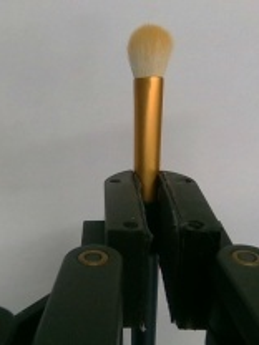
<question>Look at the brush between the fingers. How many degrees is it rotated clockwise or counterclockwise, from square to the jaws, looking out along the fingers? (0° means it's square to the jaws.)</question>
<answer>1° CW</answer>
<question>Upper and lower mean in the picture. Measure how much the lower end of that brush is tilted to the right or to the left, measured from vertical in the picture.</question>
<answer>1° left</answer>
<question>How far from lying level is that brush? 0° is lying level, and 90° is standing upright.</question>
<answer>10°</answer>
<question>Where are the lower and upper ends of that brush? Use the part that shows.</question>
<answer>(146, 203) and (149, 25)</answer>
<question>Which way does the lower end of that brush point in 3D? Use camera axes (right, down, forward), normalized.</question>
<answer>x=-0.01, y=1.00, z=0.03</answer>
